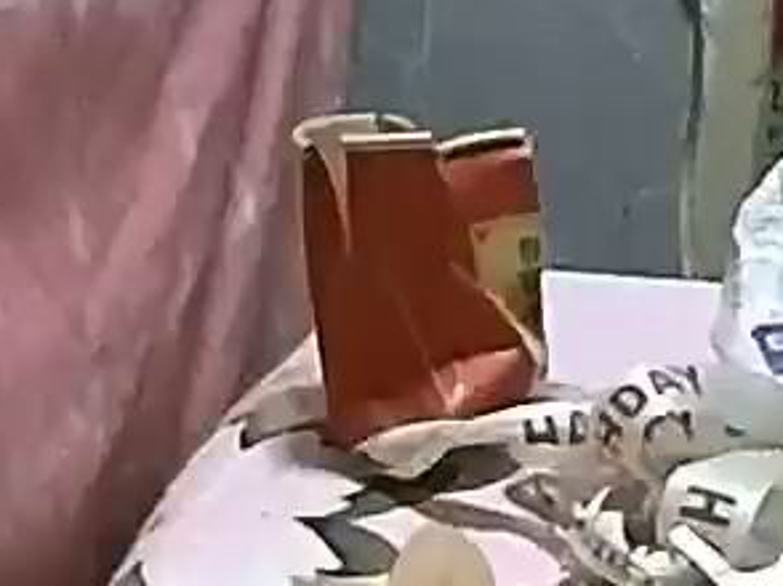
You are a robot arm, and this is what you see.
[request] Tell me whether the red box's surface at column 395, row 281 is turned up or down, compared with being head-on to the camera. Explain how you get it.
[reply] Normal (right, down, forward): (0.21, 0.37, -0.91)
Result: Down
